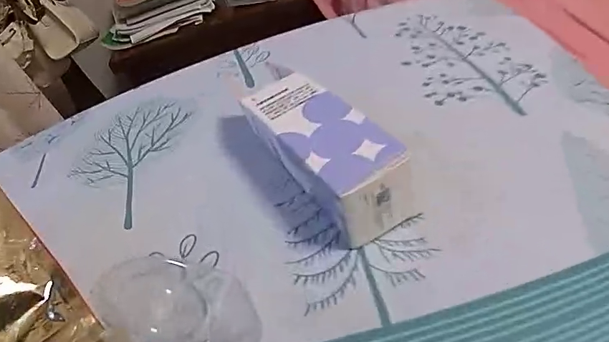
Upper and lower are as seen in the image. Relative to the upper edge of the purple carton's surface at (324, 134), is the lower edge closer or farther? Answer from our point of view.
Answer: Closer.
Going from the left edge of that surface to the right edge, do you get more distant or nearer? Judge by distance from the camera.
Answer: Nearer.
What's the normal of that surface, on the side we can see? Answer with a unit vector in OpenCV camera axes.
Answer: x=-0.23, y=-0.69, z=-0.69
